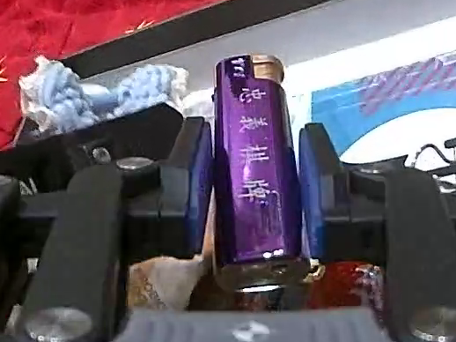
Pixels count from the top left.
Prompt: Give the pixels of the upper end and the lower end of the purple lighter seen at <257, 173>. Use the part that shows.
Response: <248, 55> and <266, 290>

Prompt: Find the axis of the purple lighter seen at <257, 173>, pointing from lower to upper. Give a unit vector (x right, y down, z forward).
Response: [-0.03, -0.84, 0.54]

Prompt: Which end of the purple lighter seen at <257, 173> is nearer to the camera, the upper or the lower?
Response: the lower end

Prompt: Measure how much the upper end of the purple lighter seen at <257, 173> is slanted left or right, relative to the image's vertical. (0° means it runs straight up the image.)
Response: left by 4 deg

